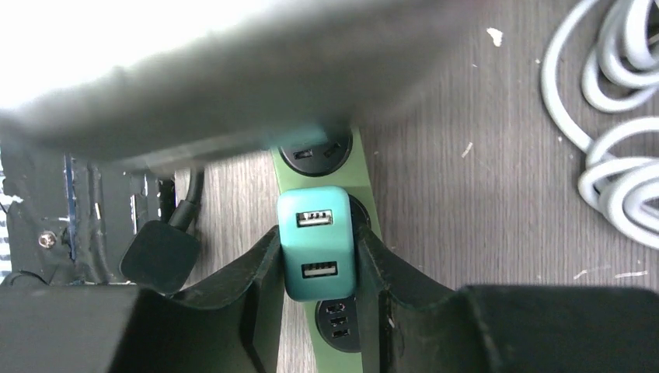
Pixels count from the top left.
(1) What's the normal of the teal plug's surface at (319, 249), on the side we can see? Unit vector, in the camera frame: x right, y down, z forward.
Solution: (0.05, 0.04, -1.00)
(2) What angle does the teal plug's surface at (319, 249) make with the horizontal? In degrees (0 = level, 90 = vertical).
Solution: 7°
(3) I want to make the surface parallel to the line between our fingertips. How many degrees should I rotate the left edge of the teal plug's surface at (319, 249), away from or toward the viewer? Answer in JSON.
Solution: {"turn": "away", "degrees": 2}
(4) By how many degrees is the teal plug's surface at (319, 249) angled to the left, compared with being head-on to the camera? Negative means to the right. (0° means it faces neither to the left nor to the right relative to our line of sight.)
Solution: -1
